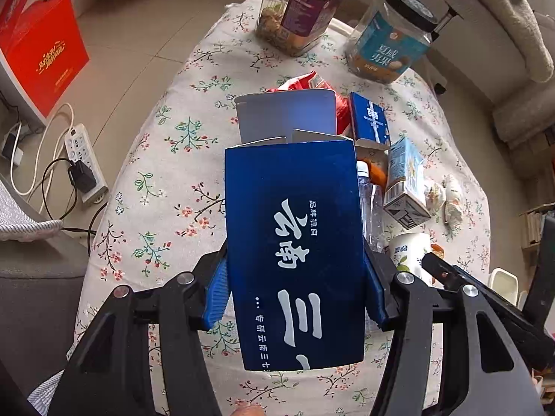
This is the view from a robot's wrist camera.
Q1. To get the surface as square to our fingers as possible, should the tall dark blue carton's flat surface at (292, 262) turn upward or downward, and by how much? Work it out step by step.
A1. Normal (right, down, forward): [-0.08, -0.03, -1.00]
Fingers: [0.06, -0.39, 0.92]
Result: turn it 25 degrees down

